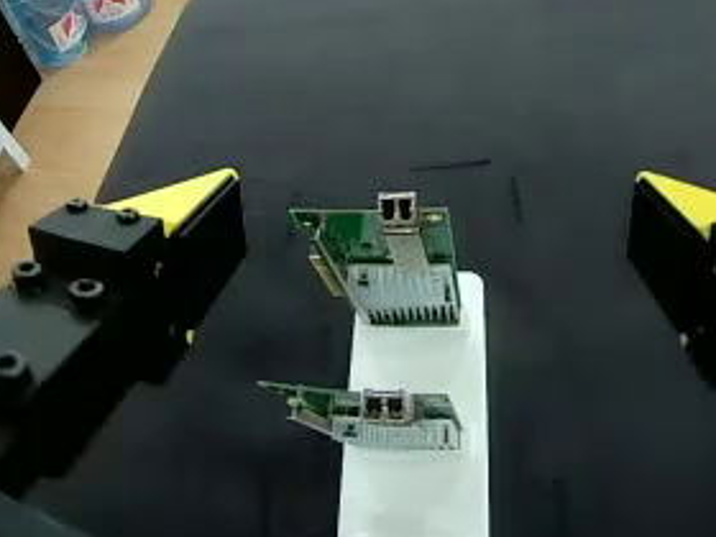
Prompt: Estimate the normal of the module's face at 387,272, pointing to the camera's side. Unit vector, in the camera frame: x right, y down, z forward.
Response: (-0.10, 0.88, -0.46)

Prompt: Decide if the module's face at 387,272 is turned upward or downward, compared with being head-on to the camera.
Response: down

